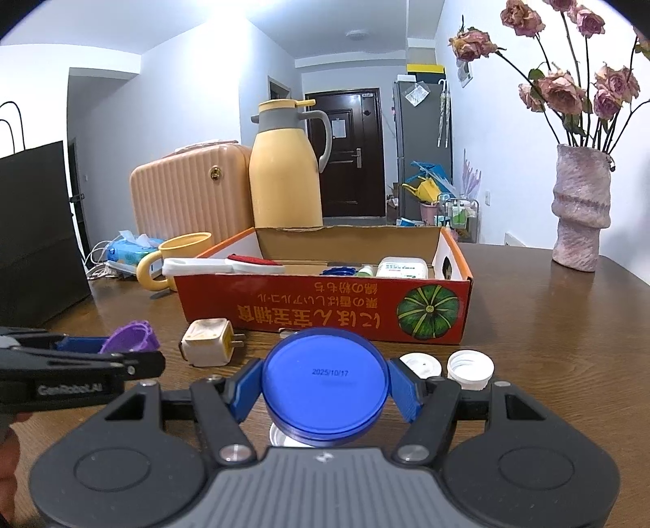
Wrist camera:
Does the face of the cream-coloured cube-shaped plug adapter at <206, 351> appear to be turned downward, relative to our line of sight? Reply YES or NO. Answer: YES
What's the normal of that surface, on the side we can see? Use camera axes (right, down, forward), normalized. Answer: [0.08, 0.29, -0.95]
